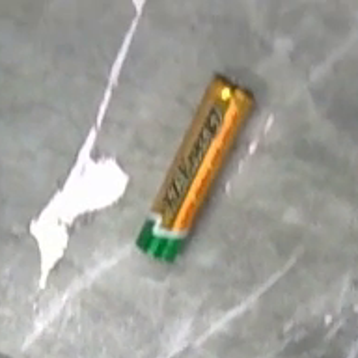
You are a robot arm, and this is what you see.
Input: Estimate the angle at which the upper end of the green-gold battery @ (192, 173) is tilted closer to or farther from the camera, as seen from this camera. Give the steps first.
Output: Ends: upper (237, 84); lower (150, 256)
Axis, lower to upper (right, down, forward): (0.46, -0.88, -0.08)
Result: Closer by 4 degrees.
